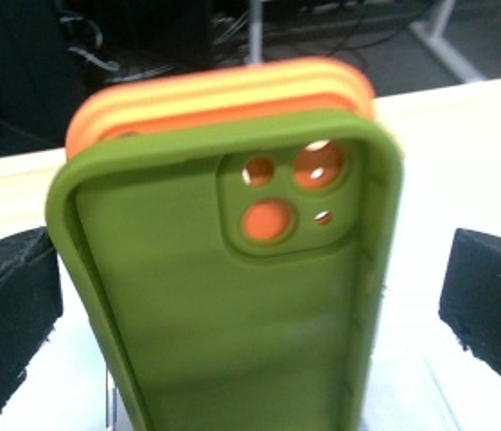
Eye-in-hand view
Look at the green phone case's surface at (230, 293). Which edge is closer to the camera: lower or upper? Upper
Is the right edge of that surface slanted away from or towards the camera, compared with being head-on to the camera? Away
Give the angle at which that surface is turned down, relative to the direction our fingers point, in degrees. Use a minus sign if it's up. 13
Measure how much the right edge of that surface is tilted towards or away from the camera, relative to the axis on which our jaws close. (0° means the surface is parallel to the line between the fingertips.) 7 degrees away
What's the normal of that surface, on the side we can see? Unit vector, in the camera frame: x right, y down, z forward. (0.20, 0.50, -0.84)
